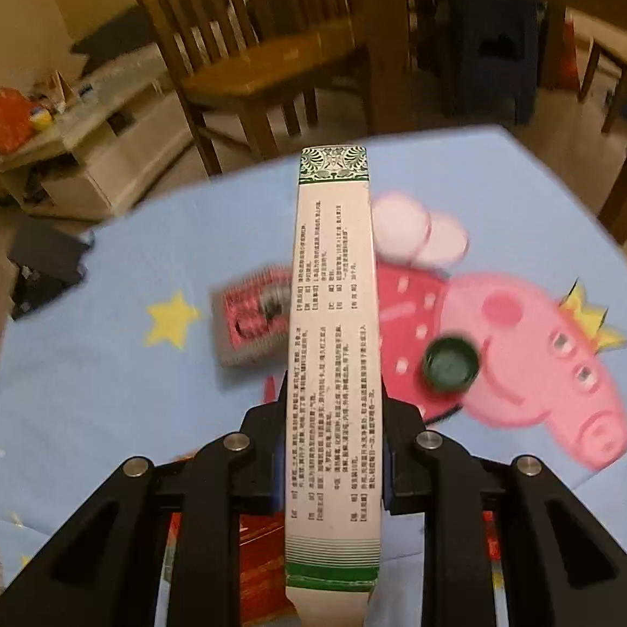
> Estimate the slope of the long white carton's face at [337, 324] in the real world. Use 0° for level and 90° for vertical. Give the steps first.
Normal (right, down, forward): x=-0.13, y=-0.36, z=-0.92
Up: x=-0.18, y=-0.48, z=-0.86
Result: 8°
